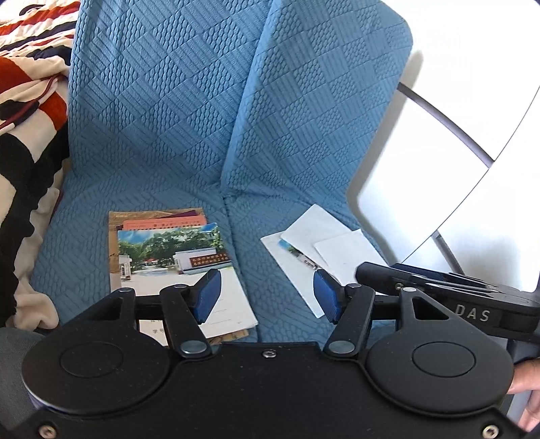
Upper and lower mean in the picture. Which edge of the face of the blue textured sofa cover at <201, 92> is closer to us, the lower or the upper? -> upper
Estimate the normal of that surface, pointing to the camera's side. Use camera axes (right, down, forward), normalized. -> [0.24, 0.66, -0.71]
